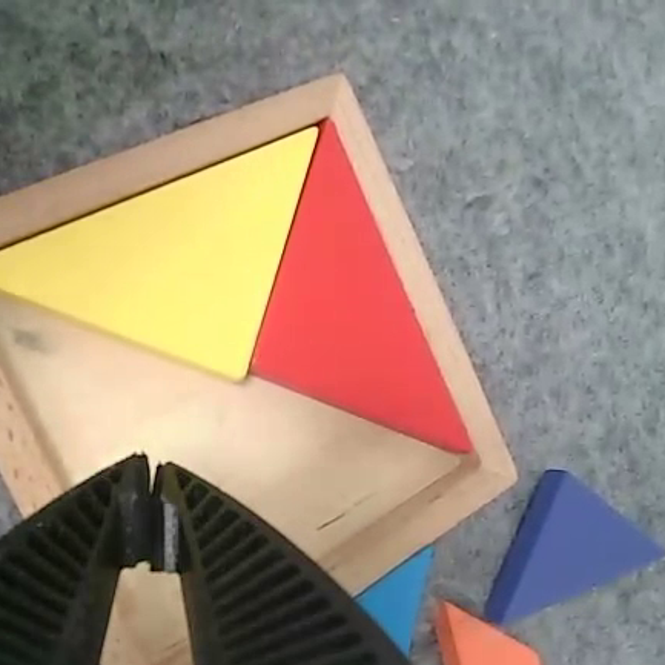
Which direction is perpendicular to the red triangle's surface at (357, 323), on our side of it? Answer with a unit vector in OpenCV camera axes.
[0.54, -0.16, -0.83]
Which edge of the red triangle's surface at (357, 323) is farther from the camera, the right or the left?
The right edge.
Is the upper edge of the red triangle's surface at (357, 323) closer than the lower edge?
No.
